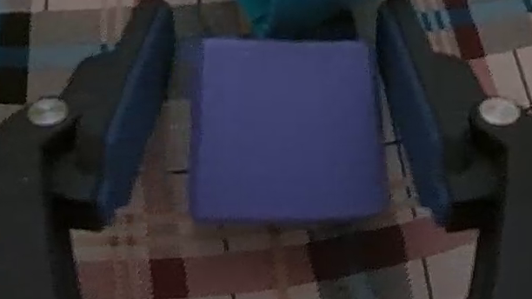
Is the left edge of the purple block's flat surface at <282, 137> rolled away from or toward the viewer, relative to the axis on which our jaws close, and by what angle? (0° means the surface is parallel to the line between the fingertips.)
5 degrees toward
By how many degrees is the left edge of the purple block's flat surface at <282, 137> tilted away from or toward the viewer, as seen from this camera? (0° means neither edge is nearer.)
6 degrees toward
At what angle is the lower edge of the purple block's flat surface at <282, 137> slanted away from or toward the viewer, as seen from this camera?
9 degrees toward
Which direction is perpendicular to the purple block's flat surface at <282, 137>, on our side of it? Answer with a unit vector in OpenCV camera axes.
(0.08, -0.13, -0.99)
